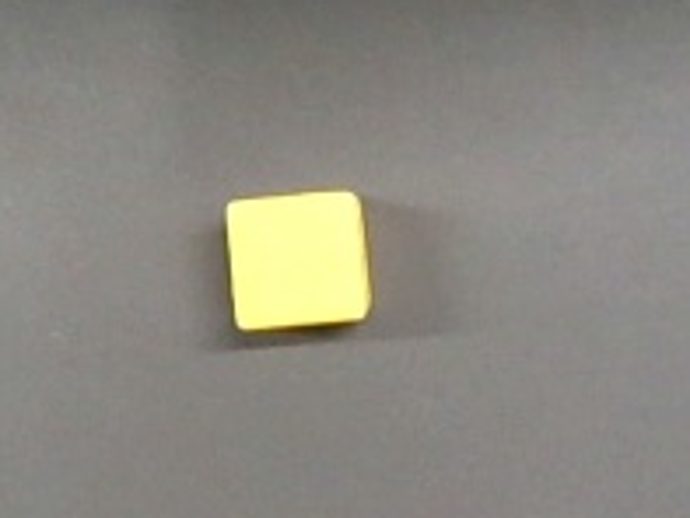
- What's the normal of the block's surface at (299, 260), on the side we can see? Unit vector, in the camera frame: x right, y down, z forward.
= x=-0.02, y=-0.05, z=-1.00
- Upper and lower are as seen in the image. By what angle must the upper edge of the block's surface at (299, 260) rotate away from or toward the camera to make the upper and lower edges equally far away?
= Turn it 3 deg toward the camera
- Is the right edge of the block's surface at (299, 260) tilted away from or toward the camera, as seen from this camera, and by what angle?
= 3 deg toward
